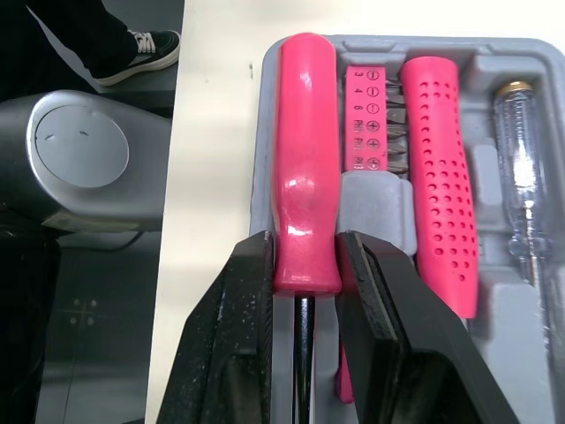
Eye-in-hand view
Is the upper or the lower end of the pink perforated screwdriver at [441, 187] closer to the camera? Lower.
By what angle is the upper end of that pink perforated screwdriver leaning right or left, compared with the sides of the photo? Left by 7 degrees.
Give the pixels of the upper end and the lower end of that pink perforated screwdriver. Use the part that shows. [425, 55] and [456, 318]
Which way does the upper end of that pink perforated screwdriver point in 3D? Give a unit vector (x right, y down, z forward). (0.00, -0.97, 0.25)
